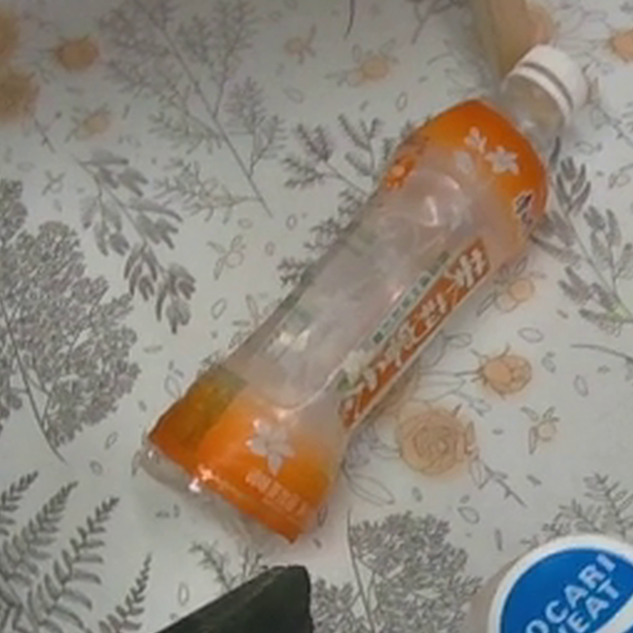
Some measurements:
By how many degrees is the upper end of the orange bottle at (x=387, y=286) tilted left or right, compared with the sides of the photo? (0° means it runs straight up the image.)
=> 39° right
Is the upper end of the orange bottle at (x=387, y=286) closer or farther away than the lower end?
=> farther away
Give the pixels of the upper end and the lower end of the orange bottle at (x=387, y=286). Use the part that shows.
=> (x=572, y=61) and (x=204, y=510)
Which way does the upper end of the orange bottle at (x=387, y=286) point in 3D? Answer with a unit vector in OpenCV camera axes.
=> [0.62, -0.75, 0.24]
